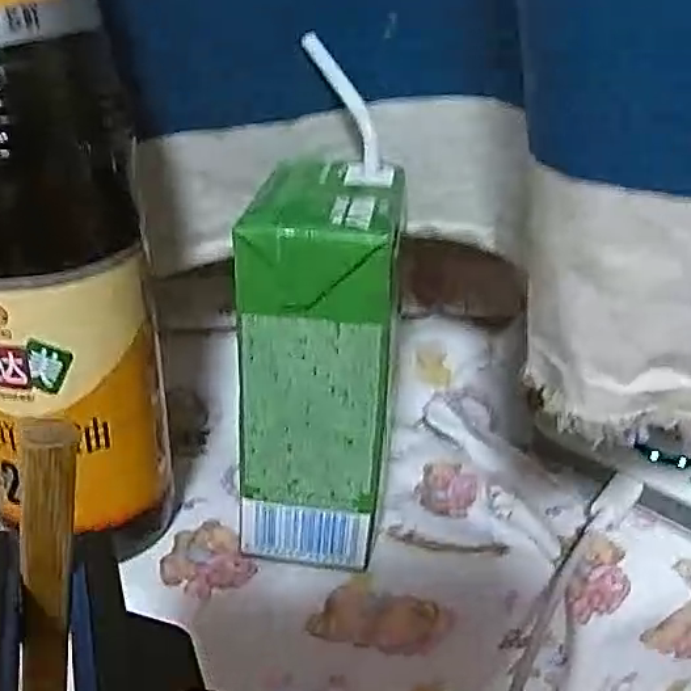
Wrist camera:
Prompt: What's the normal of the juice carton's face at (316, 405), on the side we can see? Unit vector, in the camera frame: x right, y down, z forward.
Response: (-0.11, 0.45, -0.88)

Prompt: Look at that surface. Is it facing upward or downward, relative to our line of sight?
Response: Down.

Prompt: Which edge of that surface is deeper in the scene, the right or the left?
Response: Left.

